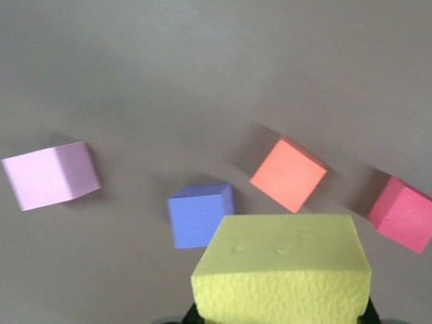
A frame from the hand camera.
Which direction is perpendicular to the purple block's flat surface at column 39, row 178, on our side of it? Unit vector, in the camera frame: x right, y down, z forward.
(-0.22, 0.18, -0.96)
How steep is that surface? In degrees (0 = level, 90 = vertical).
1°
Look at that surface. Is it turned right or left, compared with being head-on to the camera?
left
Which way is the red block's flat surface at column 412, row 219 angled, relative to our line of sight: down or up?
down
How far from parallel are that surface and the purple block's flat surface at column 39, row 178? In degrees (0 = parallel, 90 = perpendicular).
1°
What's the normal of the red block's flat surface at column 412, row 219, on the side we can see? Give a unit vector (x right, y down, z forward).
(-0.24, 0.18, -0.95)
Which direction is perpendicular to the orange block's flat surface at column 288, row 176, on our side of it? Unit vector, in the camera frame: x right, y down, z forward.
(-0.23, 0.16, -0.96)
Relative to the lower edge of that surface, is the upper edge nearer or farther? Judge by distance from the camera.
nearer
